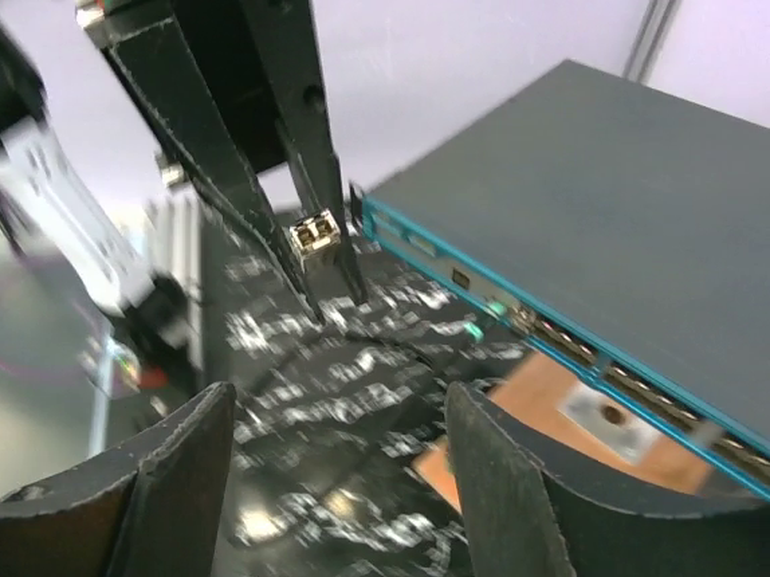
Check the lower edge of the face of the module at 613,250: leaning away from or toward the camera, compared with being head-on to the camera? toward
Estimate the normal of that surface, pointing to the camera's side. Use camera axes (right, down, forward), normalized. (-0.01, -0.66, -0.75)
